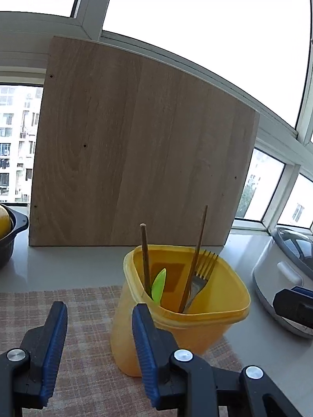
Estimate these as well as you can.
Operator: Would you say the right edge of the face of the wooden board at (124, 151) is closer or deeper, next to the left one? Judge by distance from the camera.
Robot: Deeper.
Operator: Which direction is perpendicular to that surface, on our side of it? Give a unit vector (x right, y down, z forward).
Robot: [0.50, 0.34, -0.80]
